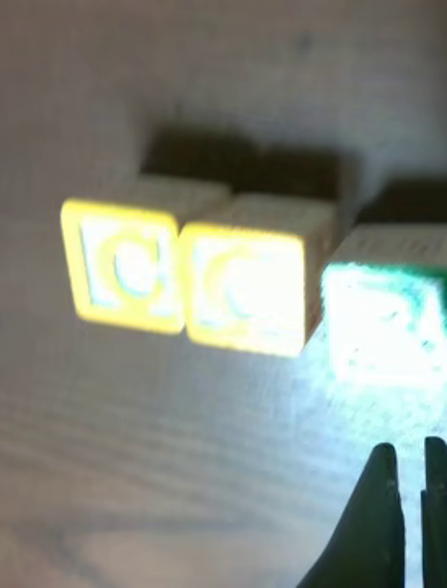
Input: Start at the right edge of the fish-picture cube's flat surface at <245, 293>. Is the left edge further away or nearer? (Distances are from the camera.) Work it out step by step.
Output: Normal (right, down, forward): [-0.44, 0.38, -0.81]
Result: further away
